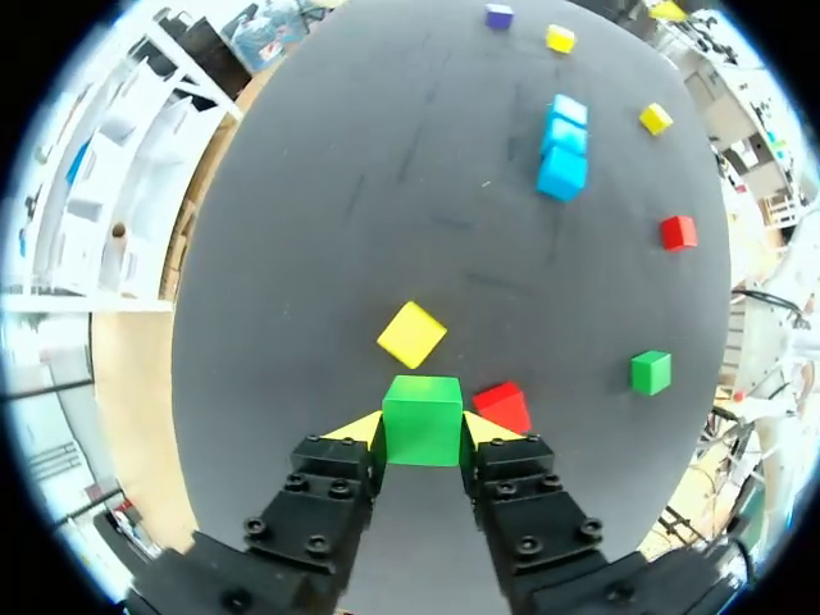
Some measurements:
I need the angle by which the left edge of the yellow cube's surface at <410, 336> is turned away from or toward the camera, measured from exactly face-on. 1 deg toward the camera
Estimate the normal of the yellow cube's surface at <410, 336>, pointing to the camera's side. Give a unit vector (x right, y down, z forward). x=0.01, y=-0.10, z=-1.00
